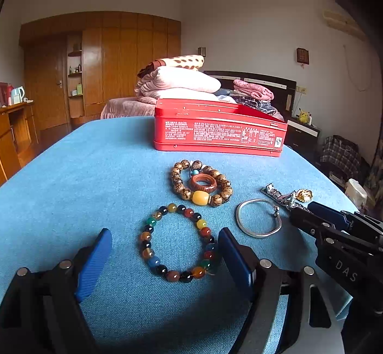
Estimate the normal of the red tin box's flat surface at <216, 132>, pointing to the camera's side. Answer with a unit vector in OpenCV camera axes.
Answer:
(0.15, 0.50, -0.85)
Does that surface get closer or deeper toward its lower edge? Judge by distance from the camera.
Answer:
deeper
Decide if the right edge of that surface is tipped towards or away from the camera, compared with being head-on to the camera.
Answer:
away
